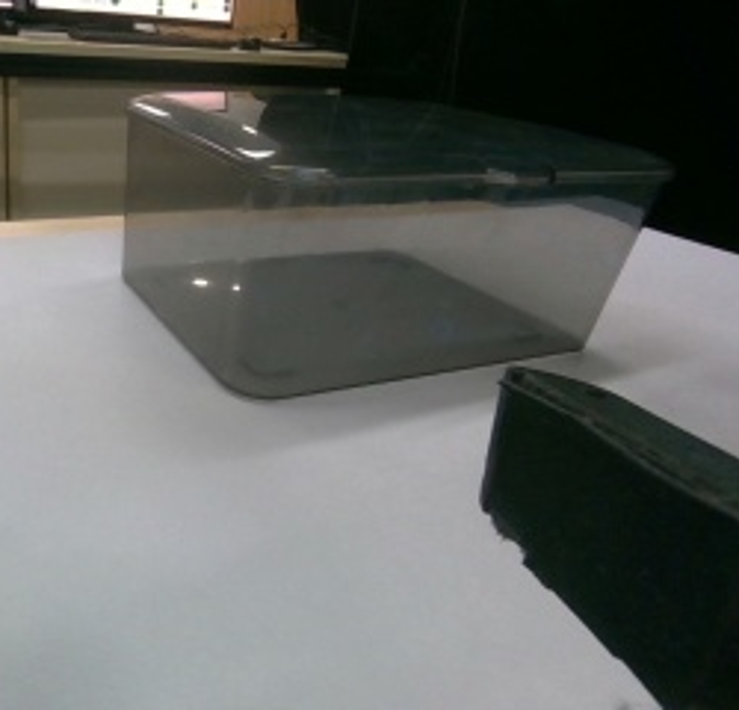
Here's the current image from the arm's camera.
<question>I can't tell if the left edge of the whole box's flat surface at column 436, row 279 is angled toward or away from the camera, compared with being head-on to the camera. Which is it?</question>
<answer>toward</answer>
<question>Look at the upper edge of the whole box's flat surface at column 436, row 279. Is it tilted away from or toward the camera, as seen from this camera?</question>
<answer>toward</answer>
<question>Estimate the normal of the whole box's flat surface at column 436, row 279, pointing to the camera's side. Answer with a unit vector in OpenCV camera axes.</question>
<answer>(0.60, 0.48, -0.64)</answer>
